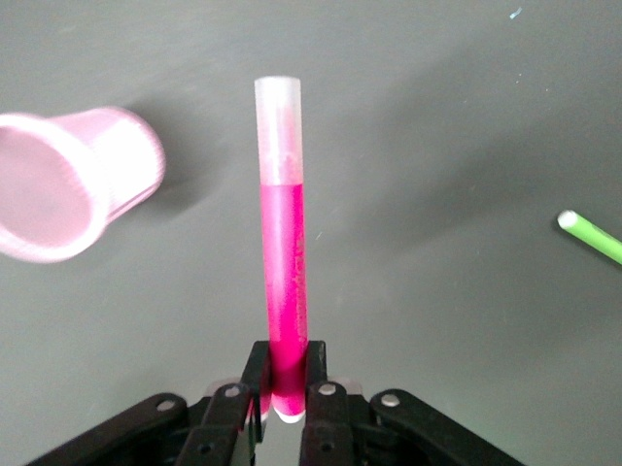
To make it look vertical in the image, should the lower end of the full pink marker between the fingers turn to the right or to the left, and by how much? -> Turn it to the left by 3 deg
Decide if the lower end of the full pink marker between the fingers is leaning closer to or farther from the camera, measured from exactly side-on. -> Farther from the camera
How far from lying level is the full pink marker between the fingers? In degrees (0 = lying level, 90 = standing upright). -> 12 deg
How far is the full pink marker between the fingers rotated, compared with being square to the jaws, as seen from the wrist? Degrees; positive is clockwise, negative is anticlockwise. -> -1
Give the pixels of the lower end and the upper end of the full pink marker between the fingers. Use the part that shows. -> 292,422 and 277,77
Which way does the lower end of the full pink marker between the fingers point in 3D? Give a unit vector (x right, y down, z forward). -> [0.03, 0.98, 0.18]
